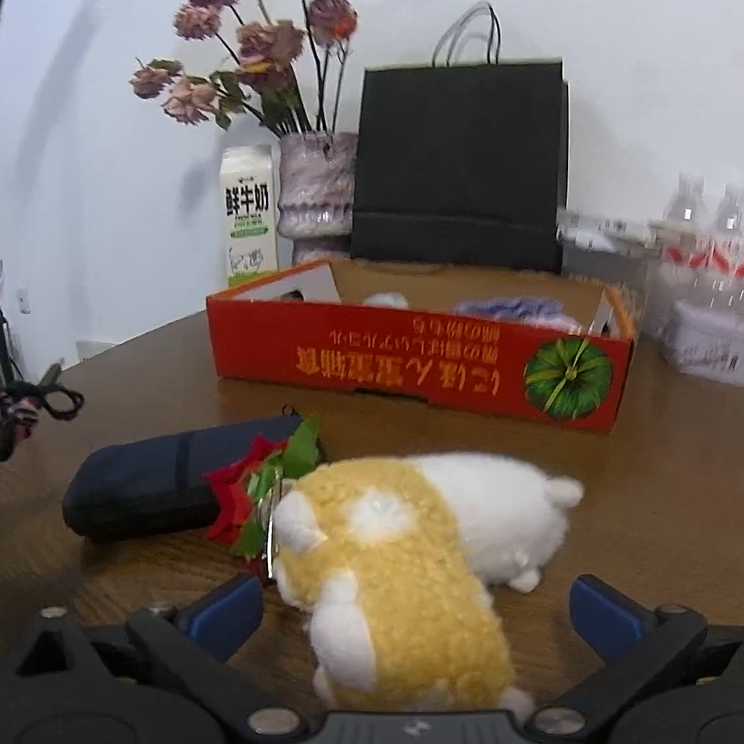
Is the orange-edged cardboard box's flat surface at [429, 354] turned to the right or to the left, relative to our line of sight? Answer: To the left.
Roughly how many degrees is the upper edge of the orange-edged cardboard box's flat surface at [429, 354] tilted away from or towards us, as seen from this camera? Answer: 20° towards us.
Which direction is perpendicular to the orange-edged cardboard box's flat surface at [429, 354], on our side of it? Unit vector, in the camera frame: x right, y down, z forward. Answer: [-0.37, 0.37, -0.85]
